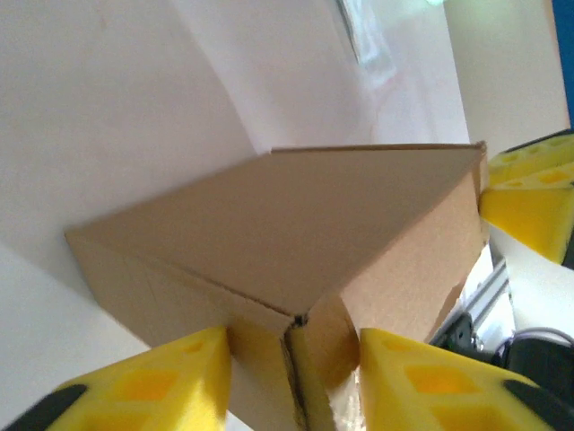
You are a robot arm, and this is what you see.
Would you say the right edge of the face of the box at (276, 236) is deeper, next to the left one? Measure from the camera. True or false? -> false
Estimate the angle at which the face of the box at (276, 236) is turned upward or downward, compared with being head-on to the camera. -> up by 66 deg
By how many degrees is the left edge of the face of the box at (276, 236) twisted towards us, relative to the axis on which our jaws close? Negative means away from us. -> -9
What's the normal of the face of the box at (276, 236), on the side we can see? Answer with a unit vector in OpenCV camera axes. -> x=-0.18, y=-0.92, z=-0.36
